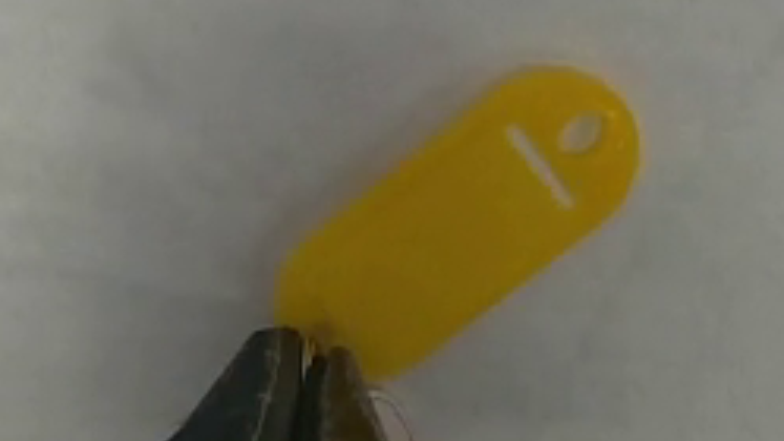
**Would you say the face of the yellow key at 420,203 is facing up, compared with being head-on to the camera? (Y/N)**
N

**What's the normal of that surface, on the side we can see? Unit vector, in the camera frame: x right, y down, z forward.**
x=-0.04, y=0.21, z=-0.98

